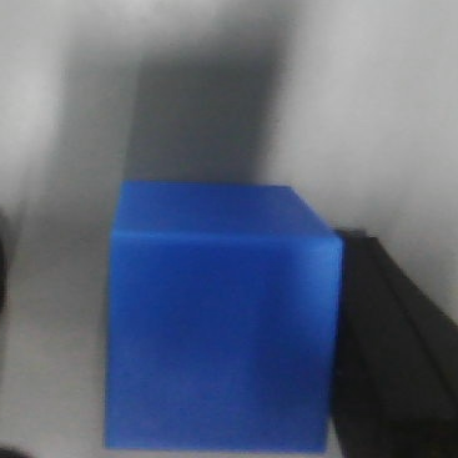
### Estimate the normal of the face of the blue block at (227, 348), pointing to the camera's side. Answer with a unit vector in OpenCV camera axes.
(0.13, 0.28, -0.95)

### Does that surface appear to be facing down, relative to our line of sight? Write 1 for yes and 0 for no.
1

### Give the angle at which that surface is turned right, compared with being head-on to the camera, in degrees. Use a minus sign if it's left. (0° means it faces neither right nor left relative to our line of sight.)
8

